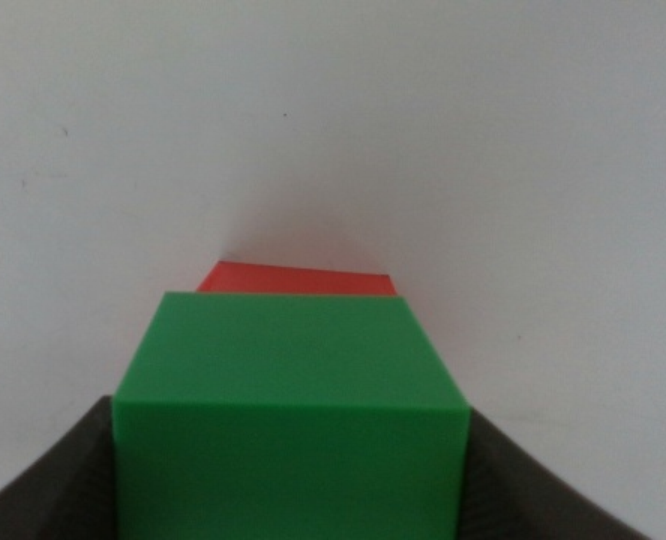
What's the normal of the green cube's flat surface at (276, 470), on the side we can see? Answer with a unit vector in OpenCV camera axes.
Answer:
(0.14, 0.18, -0.97)
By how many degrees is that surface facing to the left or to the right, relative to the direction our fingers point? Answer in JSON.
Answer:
{"direction": "right", "degrees": 1}
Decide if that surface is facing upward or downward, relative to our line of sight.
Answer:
down
